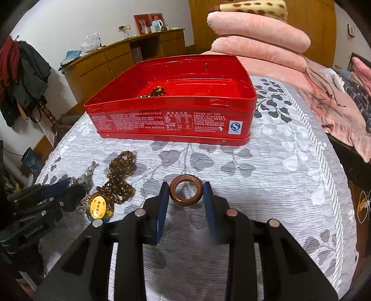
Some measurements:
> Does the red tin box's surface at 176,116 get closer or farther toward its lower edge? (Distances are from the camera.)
Farther.
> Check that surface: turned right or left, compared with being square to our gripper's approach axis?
Left.
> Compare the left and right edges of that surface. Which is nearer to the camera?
Right.
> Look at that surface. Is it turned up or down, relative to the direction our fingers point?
Down.
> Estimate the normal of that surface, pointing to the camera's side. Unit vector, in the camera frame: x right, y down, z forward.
[-0.19, 0.75, -0.64]
